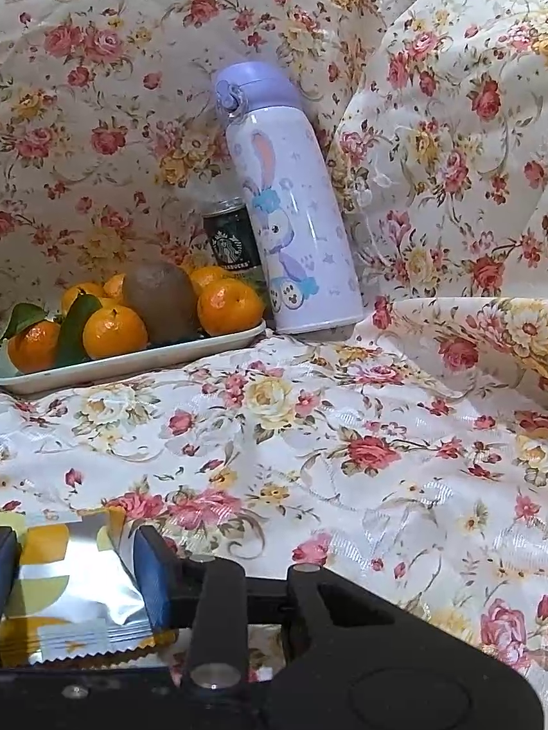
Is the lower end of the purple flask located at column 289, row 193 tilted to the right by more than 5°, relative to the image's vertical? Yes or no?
yes
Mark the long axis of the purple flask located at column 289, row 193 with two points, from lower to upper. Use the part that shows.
column 322, row 330 and column 240, row 62
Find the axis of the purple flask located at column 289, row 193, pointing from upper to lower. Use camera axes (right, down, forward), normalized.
x=0.18, y=0.98, z=0.10
